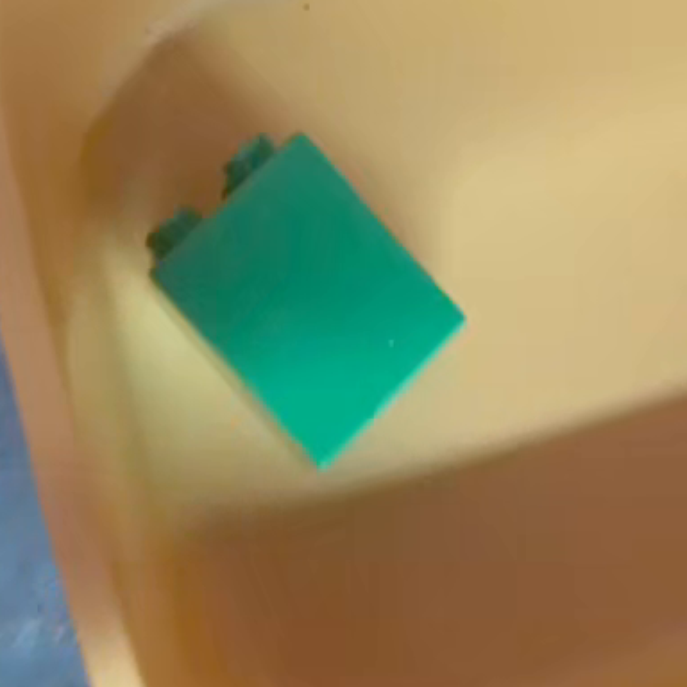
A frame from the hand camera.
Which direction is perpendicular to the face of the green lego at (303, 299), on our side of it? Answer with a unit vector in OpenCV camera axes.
(0.11, -0.09, -0.99)
